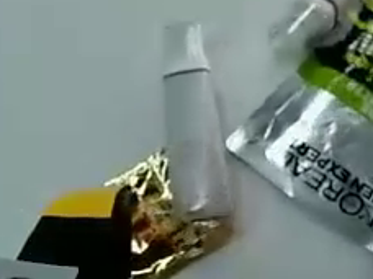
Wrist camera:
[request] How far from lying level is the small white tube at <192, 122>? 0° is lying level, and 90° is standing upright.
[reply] 2°
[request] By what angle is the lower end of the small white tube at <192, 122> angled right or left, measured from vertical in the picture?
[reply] 7° right
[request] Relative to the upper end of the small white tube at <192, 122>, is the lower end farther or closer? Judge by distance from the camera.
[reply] Closer
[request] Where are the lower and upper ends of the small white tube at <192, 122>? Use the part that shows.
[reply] <205, 219> and <182, 23>
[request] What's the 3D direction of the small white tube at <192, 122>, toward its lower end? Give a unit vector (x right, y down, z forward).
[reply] x=0.09, y=0.89, z=-0.45
